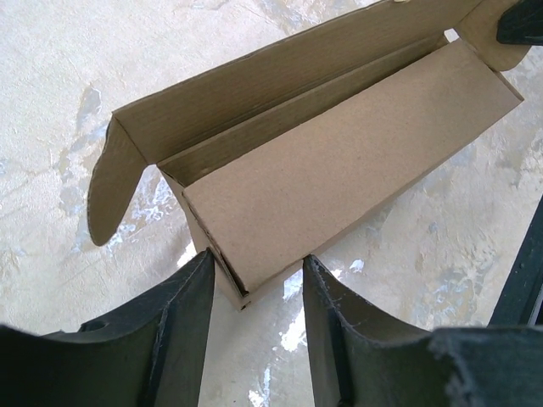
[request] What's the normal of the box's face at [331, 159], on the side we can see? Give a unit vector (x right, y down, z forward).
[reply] (0.14, -0.29, -0.95)
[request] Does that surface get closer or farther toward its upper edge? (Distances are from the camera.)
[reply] farther
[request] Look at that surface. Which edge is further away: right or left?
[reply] right
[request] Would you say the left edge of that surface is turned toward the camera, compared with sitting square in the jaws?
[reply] yes
